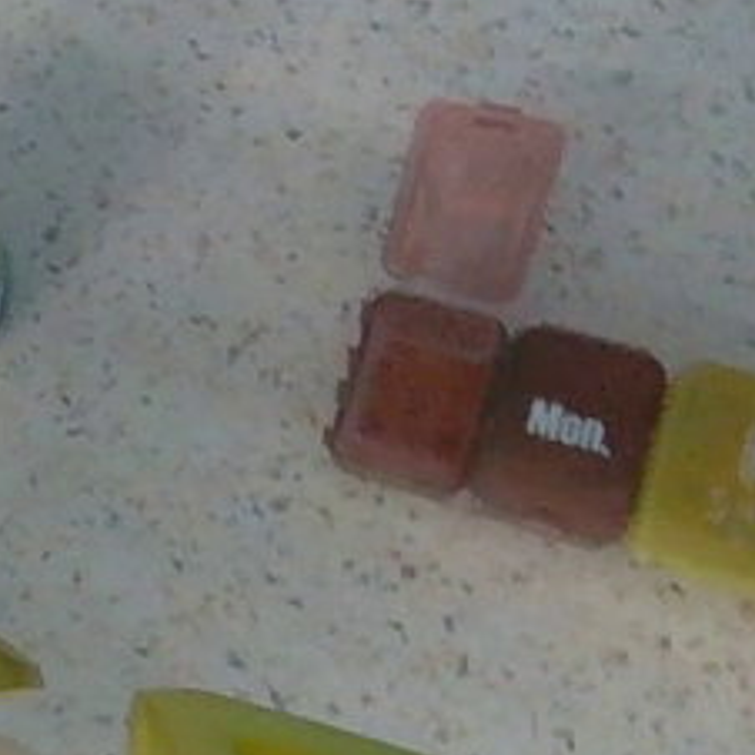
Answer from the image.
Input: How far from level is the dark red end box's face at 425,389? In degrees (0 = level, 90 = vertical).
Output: 5 degrees
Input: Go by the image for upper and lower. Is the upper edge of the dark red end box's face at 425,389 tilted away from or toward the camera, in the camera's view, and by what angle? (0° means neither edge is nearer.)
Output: away by 11 degrees
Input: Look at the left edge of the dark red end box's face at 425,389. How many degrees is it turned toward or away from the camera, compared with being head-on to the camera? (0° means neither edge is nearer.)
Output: toward by 3 degrees
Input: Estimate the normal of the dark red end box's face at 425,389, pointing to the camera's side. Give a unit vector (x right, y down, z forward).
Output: x=0.02, y=-0.19, z=-0.98
